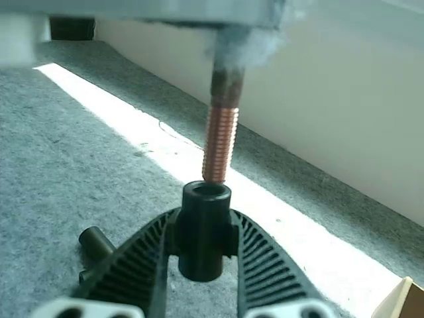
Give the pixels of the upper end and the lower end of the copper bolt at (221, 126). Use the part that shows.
(229, 68) and (214, 182)
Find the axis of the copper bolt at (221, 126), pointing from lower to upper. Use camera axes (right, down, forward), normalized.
(0.11, -0.86, -0.50)
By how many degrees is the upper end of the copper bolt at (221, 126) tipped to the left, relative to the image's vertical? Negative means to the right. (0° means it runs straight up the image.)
-8
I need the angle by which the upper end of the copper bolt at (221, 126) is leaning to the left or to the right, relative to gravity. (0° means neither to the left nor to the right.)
9 deg left
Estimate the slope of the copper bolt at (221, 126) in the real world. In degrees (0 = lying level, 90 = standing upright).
81 deg
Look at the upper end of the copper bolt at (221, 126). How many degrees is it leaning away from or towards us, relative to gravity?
1 deg away
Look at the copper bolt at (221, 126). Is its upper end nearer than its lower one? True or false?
true
